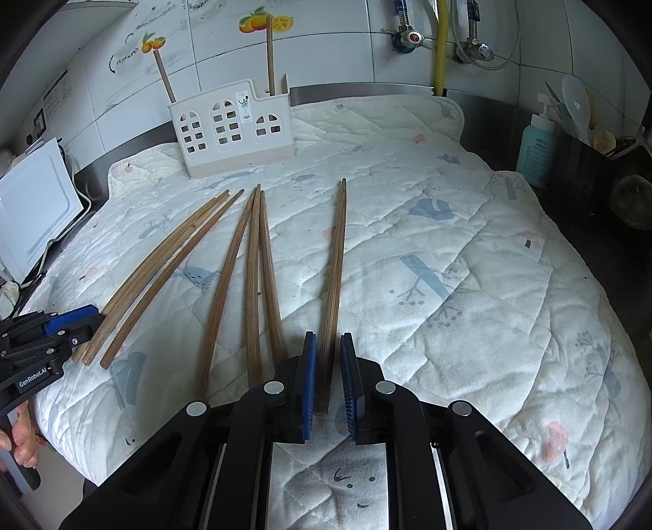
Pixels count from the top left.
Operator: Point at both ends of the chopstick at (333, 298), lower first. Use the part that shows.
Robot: (320, 416) and (345, 179)
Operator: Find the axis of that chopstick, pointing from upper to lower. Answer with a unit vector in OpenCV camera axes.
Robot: [-0.10, 0.69, -0.72]
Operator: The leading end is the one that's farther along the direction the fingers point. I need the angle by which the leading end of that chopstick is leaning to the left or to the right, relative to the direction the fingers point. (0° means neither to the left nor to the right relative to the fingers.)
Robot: 7° right
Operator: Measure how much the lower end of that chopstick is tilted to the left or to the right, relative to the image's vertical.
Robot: 6° left
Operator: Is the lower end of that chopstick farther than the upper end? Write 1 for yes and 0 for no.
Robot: 0
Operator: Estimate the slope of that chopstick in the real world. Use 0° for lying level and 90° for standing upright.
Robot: 1°
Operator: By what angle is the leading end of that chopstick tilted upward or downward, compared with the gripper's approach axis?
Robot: 32° up
